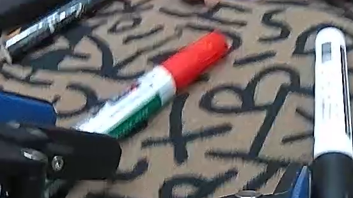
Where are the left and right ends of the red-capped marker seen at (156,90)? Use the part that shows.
(88,144) and (225,37)
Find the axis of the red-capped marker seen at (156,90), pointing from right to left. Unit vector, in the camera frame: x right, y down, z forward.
x=-0.68, y=0.55, z=-0.49
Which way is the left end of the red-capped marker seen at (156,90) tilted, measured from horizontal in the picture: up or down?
down
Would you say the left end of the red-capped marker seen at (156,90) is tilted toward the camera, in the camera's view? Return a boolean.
true
